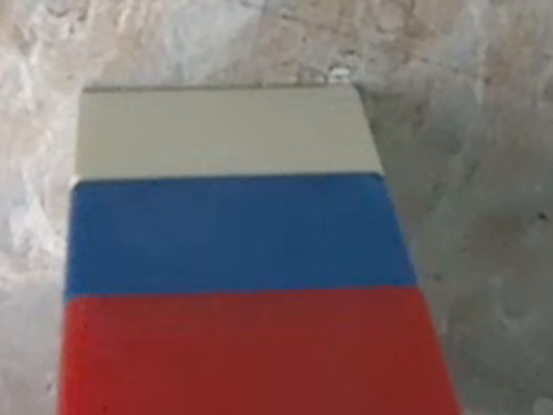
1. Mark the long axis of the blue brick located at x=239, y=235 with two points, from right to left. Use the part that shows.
x=413, y=227 and x=65, y=242
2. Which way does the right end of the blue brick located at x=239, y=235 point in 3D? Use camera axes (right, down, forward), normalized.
[1.00, -0.04, 0.09]
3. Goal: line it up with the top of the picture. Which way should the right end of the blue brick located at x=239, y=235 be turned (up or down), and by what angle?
Turn it down by 2°
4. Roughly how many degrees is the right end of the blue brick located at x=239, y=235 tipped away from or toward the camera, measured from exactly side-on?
Away from the camera by 4°
